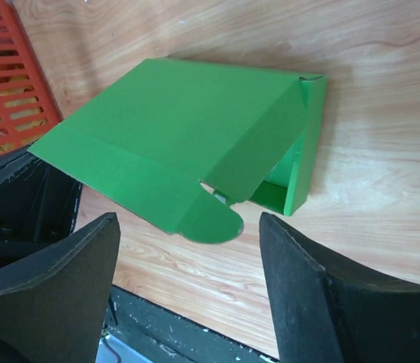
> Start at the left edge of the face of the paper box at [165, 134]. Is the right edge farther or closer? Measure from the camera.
closer
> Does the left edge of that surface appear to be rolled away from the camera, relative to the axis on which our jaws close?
yes
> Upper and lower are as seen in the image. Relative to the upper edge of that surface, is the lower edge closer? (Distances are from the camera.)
yes
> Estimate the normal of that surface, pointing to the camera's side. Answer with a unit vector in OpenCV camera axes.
(-0.23, -0.67, -0.70)
